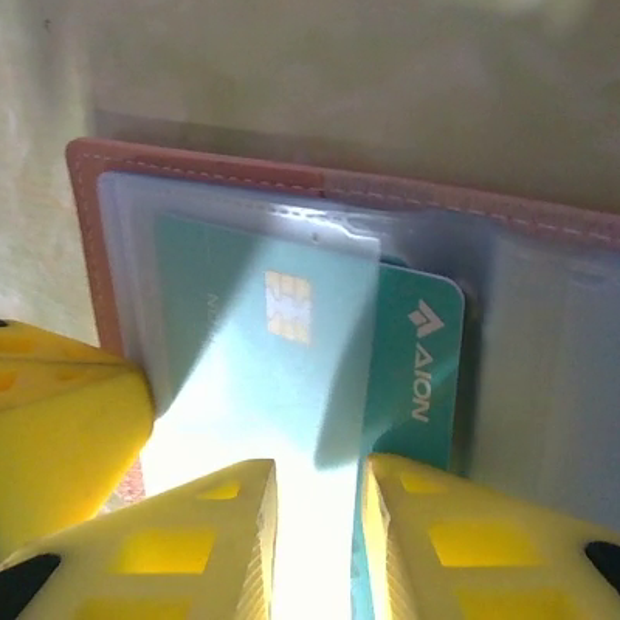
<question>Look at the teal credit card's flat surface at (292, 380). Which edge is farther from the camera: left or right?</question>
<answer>The left edge</answer>
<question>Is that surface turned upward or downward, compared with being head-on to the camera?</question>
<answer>Downward</answer>
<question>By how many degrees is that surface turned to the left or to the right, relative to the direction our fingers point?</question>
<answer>34° to the left</answer>
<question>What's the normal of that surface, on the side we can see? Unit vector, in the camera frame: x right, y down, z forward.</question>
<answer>[-0.56, 0.37, -0.74]</answer>
